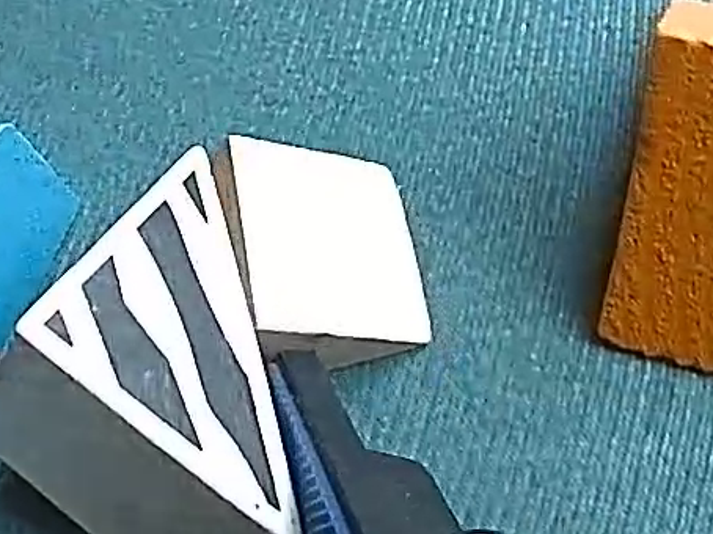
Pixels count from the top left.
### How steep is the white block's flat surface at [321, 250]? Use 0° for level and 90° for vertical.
47°

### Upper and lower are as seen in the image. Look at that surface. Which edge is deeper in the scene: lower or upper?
Upper

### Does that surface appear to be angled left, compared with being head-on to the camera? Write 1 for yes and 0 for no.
0

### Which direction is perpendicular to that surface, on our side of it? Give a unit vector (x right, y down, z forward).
x=0.58, y=-0.45, z=-0.67

